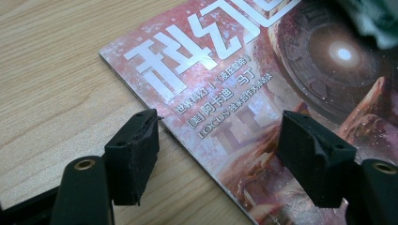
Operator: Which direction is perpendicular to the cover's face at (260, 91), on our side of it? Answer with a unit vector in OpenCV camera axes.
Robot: [0.08, -0.38, -0.92]
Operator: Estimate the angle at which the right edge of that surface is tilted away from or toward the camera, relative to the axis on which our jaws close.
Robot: away by 4°
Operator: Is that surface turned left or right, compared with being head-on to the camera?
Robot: right
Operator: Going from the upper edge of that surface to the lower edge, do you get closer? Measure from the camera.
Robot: yep
